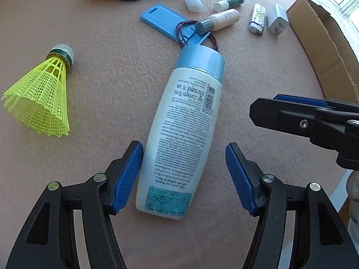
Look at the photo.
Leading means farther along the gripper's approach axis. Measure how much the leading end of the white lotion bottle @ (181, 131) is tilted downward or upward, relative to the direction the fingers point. 57 deg up
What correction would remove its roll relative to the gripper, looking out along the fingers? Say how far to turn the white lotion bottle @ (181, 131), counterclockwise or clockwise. turn it 17 deg CCW
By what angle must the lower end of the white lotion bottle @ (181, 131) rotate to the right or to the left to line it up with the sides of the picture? turn it 15 deg right
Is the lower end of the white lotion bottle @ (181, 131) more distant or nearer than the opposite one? nearer
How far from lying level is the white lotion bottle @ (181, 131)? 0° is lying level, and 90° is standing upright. 6 deg
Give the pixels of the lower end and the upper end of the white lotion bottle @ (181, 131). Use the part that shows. (159, 215) and (203, 45)
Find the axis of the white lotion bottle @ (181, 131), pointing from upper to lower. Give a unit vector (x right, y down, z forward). [-0.25, 0.96, -0.10]
